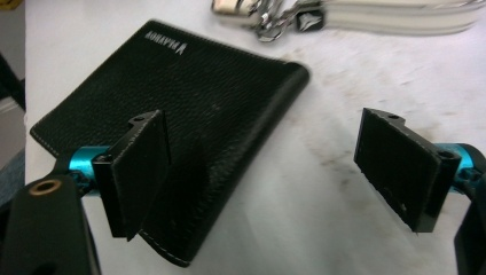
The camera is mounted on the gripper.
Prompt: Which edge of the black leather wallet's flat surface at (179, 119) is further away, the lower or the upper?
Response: the upper edge

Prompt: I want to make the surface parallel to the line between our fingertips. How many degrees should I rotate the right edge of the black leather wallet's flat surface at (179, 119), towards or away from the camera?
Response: turn it 13 degrees away from the camera

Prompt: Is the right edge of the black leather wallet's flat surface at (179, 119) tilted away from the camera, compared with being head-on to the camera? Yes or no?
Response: no

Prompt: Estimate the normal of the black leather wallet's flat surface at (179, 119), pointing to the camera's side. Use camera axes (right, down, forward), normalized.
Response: [-0.22, -0.47, -0.86]

